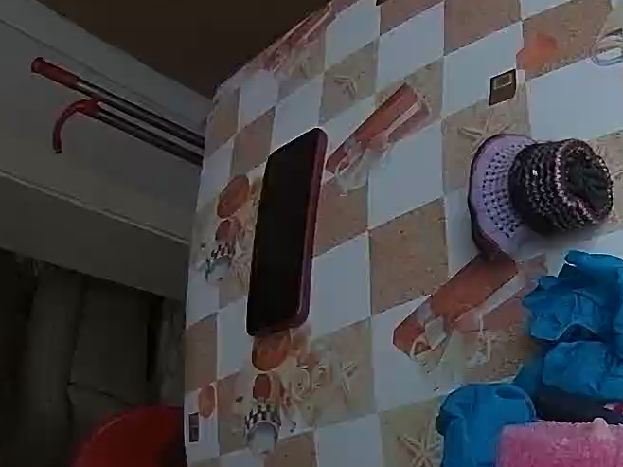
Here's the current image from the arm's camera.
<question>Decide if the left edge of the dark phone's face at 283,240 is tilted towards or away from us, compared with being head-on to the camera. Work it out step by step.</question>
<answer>Normal (right, down, forward): [-0.74, -0.31, -0.60]
Result: away</answer>
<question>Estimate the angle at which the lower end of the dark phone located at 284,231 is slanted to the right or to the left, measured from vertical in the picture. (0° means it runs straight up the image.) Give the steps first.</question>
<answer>Ends: lower 275,338; upper 302,125
Result: left by 7 deg</answer>
